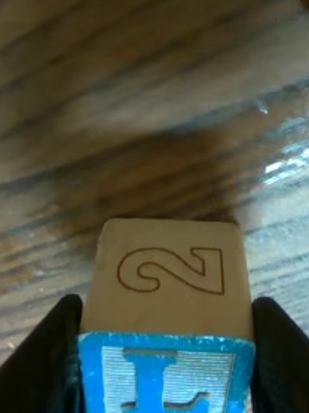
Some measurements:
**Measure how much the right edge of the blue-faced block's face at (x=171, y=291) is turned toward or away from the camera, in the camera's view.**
2 degrees away from the camera.

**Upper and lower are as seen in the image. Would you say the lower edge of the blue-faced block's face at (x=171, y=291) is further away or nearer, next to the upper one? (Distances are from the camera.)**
Nearer.

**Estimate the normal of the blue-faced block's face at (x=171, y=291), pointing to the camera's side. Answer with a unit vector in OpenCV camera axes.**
(0.01, -0.80, -0.60)

